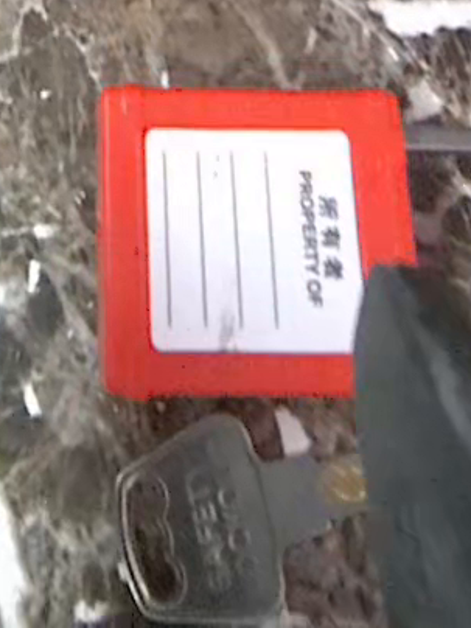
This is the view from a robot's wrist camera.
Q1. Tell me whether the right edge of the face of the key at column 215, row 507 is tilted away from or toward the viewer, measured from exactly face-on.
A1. away from the viewer

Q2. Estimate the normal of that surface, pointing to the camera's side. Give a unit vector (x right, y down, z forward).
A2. x=0.17, y=0.04, z=-0.98

